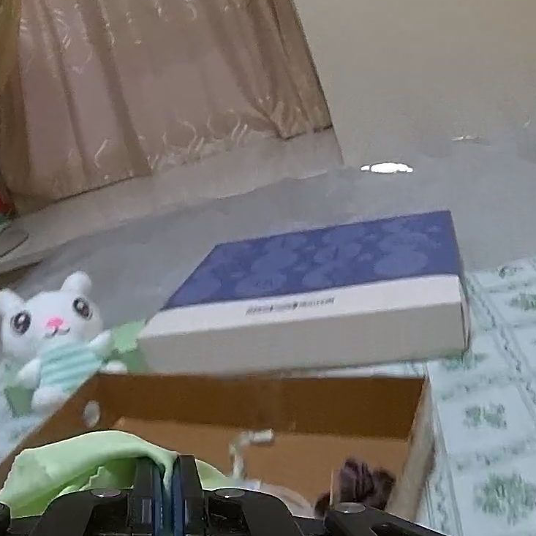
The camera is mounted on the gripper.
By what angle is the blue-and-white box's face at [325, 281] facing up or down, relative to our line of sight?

66° up.

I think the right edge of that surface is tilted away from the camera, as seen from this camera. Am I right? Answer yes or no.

No.

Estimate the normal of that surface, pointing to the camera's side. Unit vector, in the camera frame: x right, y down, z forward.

x=-0.27, y=-0.90, z=-0.35

